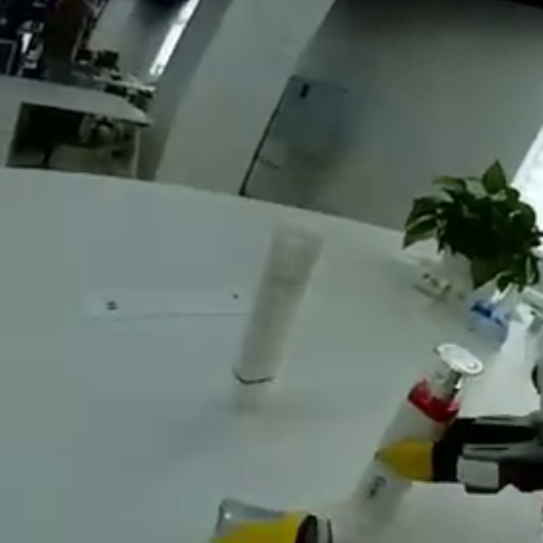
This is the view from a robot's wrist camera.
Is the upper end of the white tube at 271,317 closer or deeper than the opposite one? Closer.
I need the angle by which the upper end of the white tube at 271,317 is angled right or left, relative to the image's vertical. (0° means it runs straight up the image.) Right by 19 degrees.
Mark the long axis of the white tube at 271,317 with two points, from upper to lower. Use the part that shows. 304,228 and 244,407
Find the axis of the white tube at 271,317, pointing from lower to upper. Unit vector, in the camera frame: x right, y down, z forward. [0.31, -0.89, -0.32]
